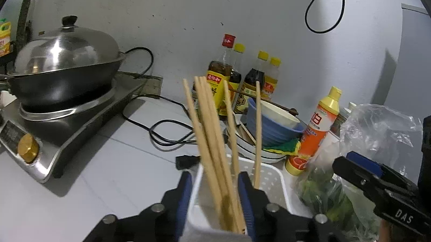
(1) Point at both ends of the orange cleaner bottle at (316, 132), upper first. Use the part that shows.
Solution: (337, 87) and (291, 174)
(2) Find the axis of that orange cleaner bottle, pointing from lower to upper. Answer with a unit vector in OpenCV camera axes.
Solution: (0.27, -0.88, -0.40)
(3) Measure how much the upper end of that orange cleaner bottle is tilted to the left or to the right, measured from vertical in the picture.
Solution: Right by 28 deg
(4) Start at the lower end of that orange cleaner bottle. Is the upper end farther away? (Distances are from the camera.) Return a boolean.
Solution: False
